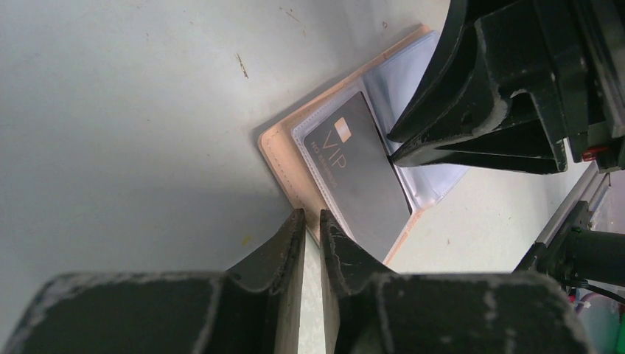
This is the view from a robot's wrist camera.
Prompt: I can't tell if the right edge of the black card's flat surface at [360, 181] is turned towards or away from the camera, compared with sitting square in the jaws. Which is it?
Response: Away

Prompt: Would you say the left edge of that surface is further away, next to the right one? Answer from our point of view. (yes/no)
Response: No

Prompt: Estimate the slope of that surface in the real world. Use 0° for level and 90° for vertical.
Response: 3 deg

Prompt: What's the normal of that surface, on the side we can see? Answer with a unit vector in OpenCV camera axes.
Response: (0.64, -0.02, -0.76)

